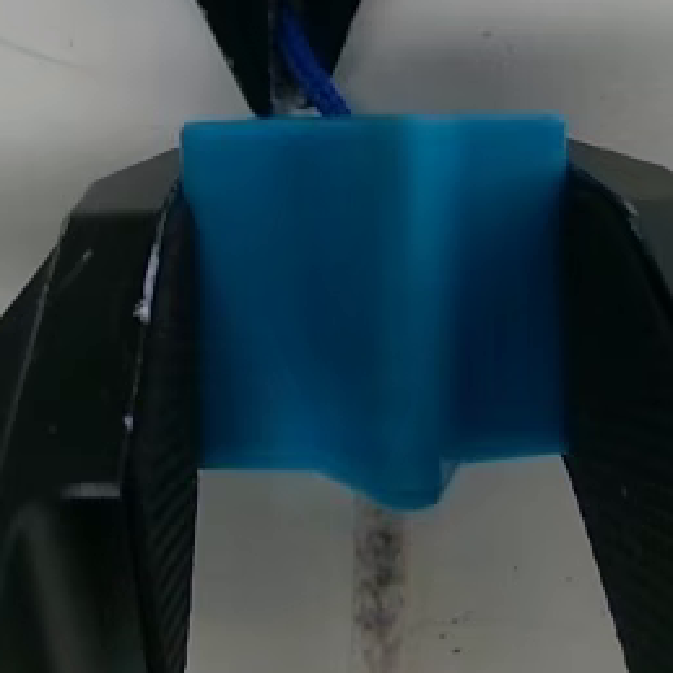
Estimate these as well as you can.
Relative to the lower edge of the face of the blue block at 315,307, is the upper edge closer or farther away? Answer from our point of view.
closer
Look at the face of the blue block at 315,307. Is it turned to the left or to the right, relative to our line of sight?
to the left
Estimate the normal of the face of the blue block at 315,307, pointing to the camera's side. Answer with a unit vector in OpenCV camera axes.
x=-0.25, y=0.21, z=-0.95
